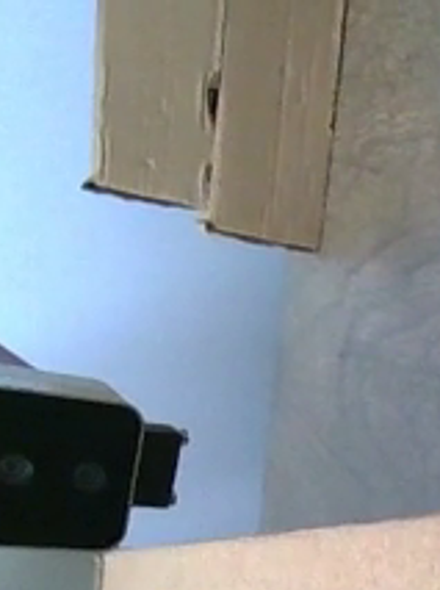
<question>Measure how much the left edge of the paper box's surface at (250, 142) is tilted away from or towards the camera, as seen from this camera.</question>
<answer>0 degrees.</answer>
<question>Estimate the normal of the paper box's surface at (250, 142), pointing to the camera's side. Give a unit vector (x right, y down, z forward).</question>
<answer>(-0.03, 0.05, -1.00)</answer>
